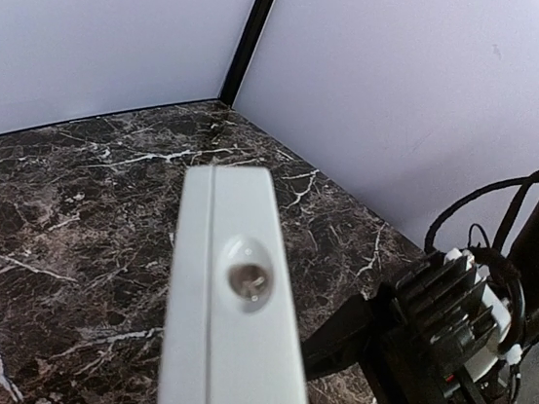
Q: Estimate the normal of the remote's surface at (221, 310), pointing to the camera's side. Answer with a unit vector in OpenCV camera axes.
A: (0.09, -0.60, -0.79)
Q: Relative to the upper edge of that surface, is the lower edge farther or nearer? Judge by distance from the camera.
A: Nearer
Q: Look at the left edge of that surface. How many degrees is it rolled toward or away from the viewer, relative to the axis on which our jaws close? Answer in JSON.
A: {"direction": "none", "degrees": 0}
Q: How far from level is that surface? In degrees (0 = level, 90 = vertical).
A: 24°
